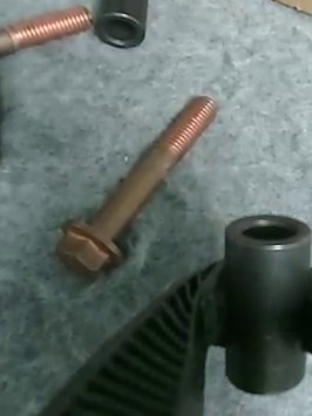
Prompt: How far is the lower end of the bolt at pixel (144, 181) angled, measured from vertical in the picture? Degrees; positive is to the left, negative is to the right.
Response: 38

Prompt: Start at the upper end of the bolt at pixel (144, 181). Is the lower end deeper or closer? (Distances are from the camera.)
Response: Closer.

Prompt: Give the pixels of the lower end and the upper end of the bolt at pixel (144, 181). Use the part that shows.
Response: (73, 271) and (210, 98)

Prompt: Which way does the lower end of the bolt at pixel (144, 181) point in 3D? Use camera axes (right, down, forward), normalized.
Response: (-0.52, 0.74, -0.43)

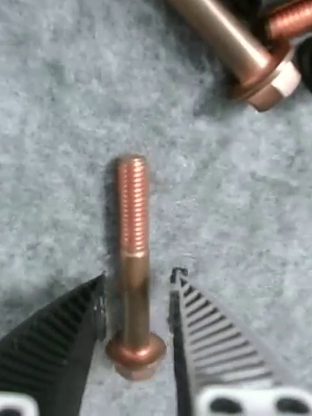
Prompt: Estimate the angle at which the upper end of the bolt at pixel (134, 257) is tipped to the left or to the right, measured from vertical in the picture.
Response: 1° left.

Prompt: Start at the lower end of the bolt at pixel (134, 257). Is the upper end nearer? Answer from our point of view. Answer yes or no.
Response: Yes.

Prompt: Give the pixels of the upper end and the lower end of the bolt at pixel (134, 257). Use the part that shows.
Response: (132, 155) and (136, 368)

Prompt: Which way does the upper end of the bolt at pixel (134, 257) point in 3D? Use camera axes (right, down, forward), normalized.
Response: (0.00, -0.96, -0.27)

